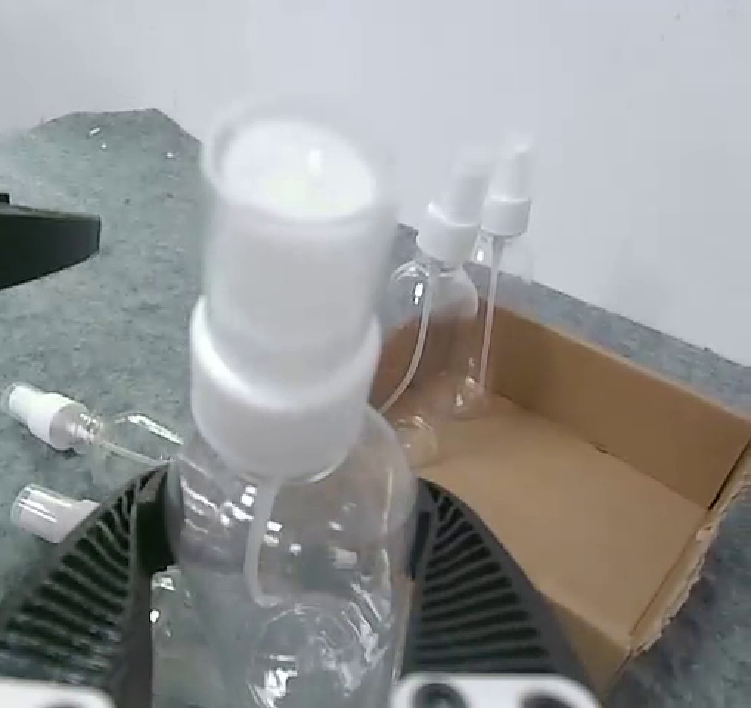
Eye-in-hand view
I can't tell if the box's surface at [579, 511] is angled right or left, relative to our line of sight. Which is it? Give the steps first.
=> Normal (right, down, forward): x=0.15, y=-0.80, z=-0.58
Result: Right.
